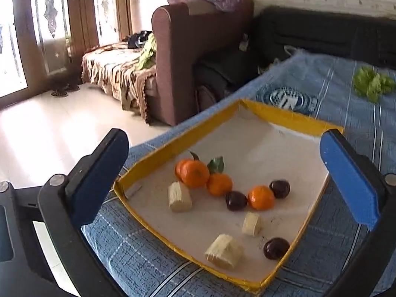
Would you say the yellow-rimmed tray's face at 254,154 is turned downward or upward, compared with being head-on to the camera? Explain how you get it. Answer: Normal (right, down, forward): [-0.05, -0.76, -0.65]
Result: Upward.
